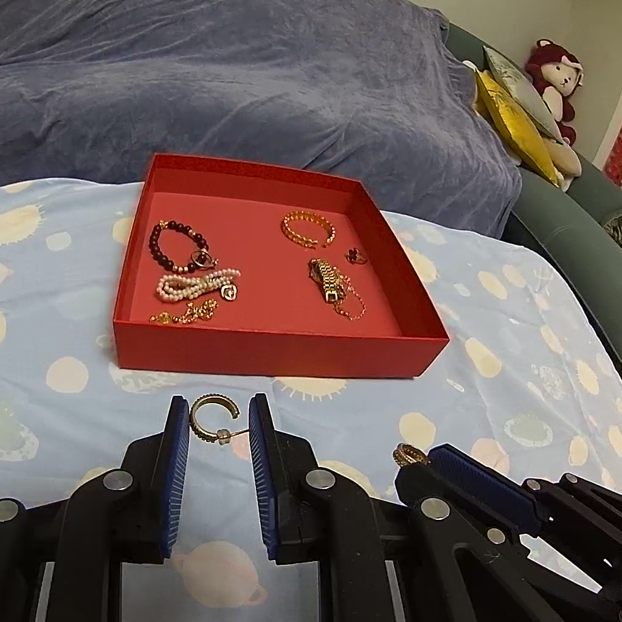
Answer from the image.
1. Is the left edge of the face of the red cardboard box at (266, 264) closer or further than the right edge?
Closer.
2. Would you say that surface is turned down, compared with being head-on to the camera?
No.
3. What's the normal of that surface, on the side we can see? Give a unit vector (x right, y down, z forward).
x=0.31, y=-0.66, z=-0.68
